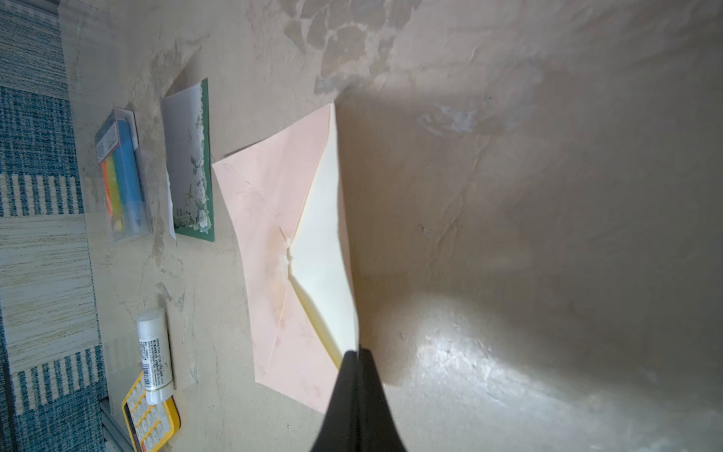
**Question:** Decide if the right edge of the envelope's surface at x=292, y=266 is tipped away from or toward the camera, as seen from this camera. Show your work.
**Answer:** Normal (right, down, forward): [-0.53, 0.10, -0.84]
Result: Toward.

